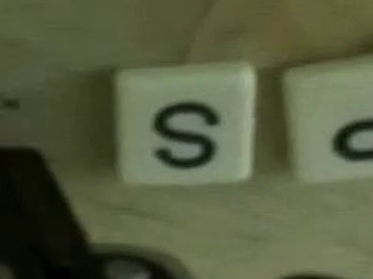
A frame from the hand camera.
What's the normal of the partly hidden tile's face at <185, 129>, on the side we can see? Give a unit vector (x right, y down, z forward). (0.11, 0.55, -0.83)
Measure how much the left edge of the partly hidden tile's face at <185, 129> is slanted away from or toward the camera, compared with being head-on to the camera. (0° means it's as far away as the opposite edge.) Toward the camera by 8°.
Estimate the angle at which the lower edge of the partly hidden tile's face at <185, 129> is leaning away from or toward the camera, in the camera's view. Away from the camera by 33°.
